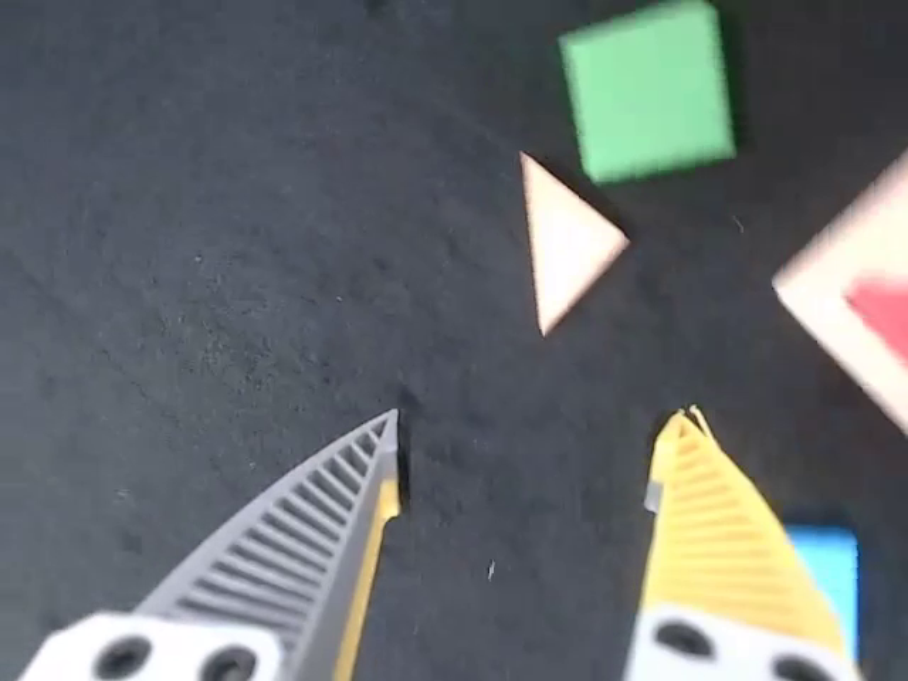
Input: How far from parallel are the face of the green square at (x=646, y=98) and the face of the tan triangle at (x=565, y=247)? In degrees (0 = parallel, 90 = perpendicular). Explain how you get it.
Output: Normal (right, down, forward): [-0.29, 0.18, -0.94]
Other normal: [-0.40, 0.19, -0.90]
Result: 7°.
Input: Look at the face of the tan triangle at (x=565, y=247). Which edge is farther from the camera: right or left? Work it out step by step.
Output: Normal (right, down, forward): [-0.40, 0.19, -0.90]
Result: Left.
